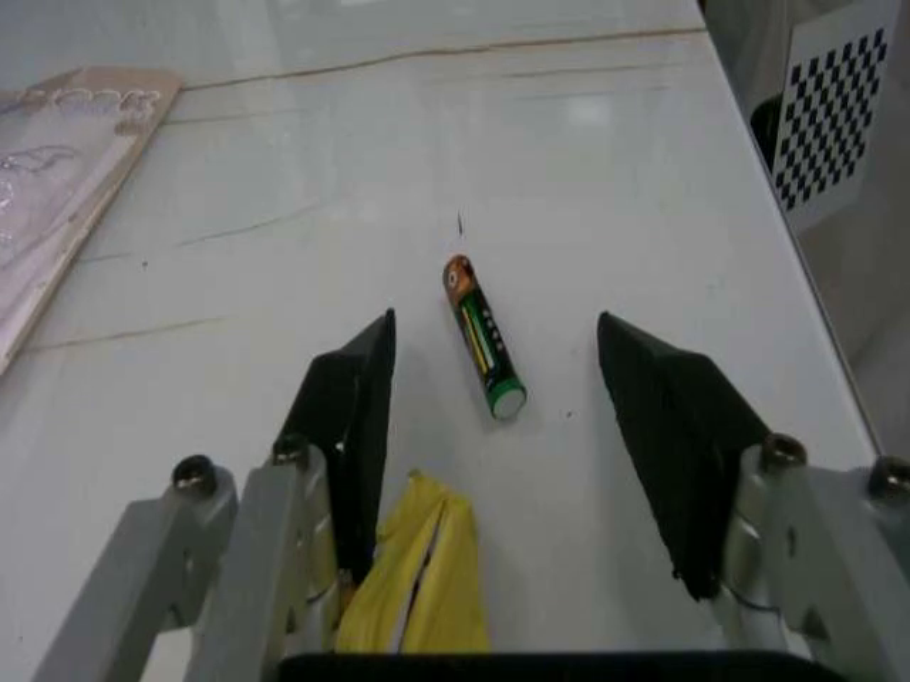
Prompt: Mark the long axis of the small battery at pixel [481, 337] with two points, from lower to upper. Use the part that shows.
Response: [512, 416] and [451, 258]

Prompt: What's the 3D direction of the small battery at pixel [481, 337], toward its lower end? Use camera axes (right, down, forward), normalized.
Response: (0.33, 0.70, -0.64)

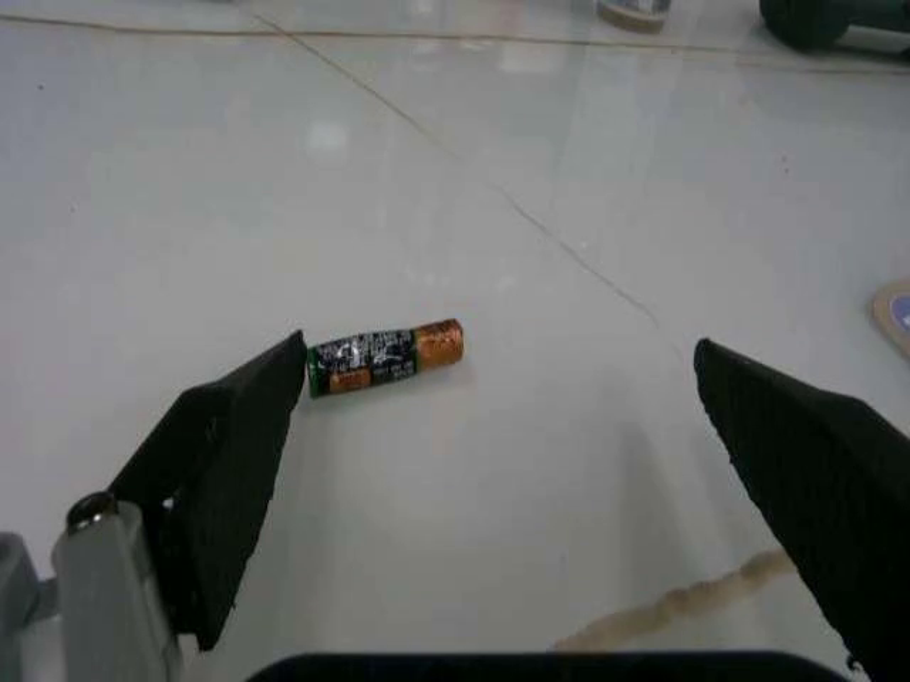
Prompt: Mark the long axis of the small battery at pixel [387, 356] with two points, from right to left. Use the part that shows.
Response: [463, 338] and [308, 376]

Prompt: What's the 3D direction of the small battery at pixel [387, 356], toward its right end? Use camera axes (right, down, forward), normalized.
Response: (0.94, -0.17, 0.31)

